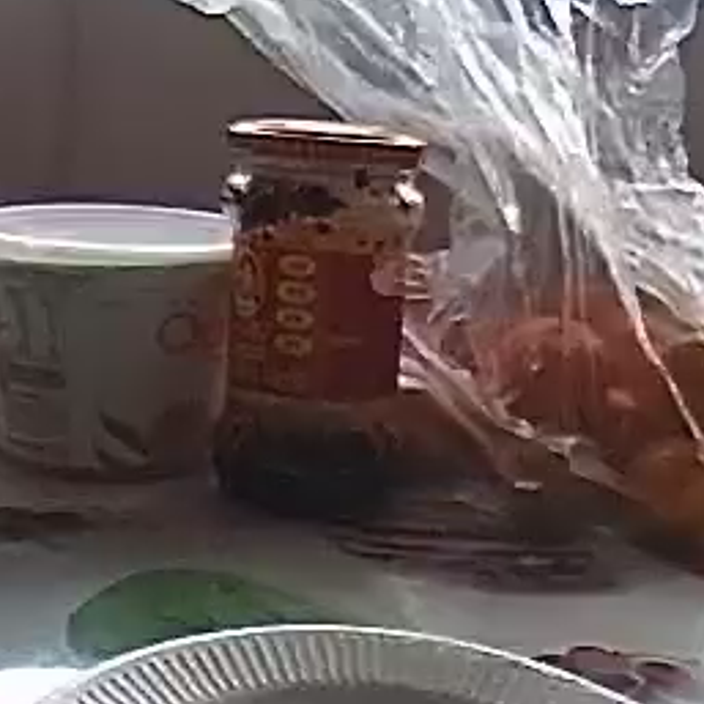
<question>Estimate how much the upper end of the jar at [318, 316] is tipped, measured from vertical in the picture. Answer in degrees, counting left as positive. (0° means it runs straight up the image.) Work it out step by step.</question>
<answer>Ends: upper [326, 120]; lower [308, 514]
Result: -3</answer>
